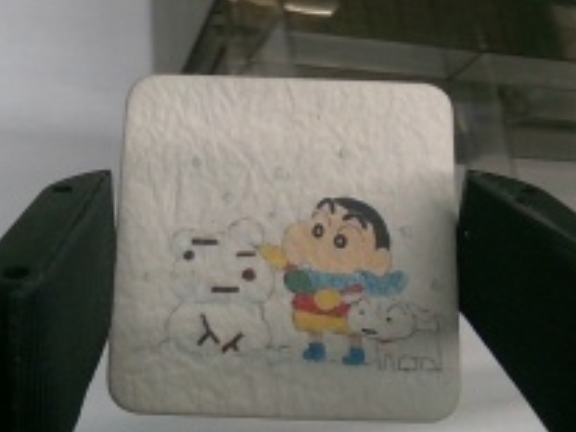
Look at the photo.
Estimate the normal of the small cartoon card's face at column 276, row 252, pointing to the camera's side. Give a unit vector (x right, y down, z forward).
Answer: (0.08, -0.21, -0.97)
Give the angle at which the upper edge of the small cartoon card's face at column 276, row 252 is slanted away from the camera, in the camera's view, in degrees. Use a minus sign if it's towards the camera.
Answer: 9
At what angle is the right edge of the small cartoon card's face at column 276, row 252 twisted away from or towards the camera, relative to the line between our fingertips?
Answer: 0 degrees
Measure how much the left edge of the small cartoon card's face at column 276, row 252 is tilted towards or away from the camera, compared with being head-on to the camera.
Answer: towards the camera by 3 degrees
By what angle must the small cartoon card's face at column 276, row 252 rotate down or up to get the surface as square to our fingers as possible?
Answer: turn it down by 30 degrees
